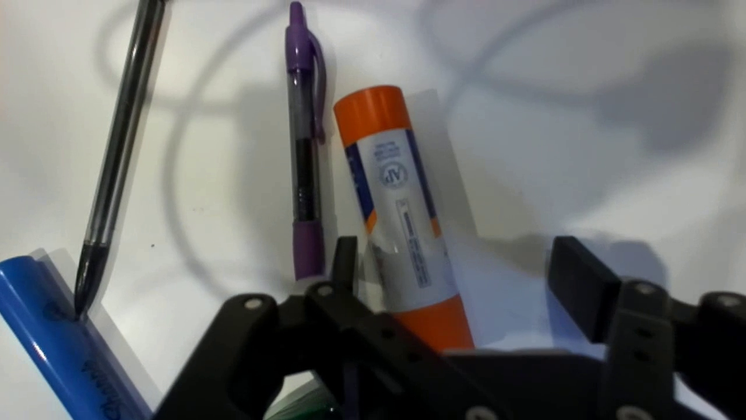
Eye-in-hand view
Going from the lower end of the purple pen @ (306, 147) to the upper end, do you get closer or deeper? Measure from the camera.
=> deeper
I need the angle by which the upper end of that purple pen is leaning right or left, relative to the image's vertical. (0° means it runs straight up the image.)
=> left by 1 degree
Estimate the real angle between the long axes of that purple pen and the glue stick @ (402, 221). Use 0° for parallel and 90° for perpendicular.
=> 14 degrees
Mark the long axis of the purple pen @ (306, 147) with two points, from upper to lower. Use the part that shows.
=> (304, 2) and (307, 279)
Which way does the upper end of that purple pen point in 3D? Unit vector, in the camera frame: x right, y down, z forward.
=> [-0.02, -1.00, 0.09]
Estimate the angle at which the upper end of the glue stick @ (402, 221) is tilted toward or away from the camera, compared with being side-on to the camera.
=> away by 2 degrees
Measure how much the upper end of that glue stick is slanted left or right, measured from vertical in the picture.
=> left by 15 degrees
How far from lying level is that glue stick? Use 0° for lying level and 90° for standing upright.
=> 1 degree
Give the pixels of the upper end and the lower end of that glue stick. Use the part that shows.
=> (366, 88) and (438, 356)
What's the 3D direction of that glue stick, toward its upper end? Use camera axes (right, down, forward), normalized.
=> [-0.26, -0.96, 0.07]
